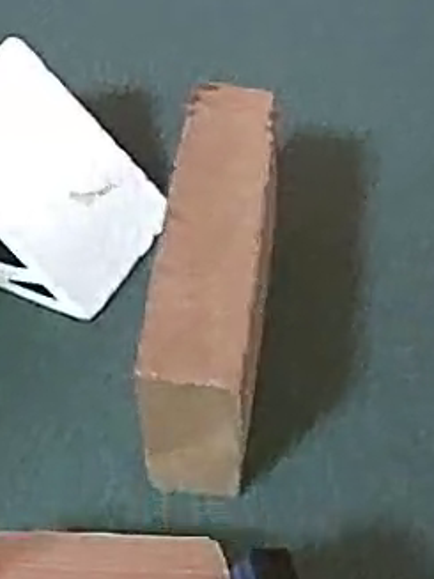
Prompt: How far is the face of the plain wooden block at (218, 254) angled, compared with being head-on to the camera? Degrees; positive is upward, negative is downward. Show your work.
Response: Normal (right, down, forward): [0.01, -0.66, -0.75]
Result: 43

